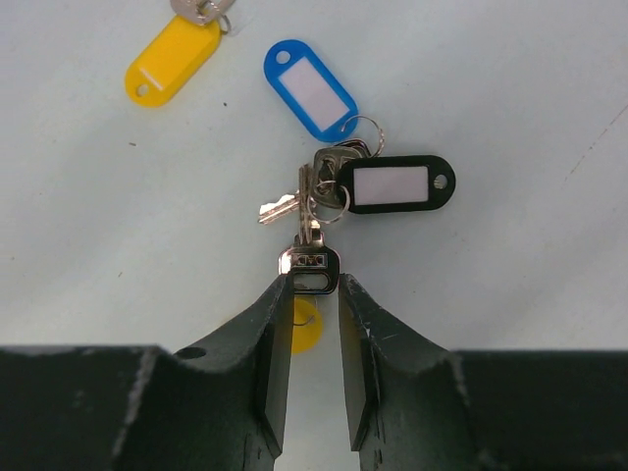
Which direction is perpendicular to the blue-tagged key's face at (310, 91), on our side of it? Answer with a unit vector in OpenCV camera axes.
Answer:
x=-0.08, y=0.00, z=-1.00
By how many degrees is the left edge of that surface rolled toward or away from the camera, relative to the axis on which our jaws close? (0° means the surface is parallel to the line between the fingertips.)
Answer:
4° away
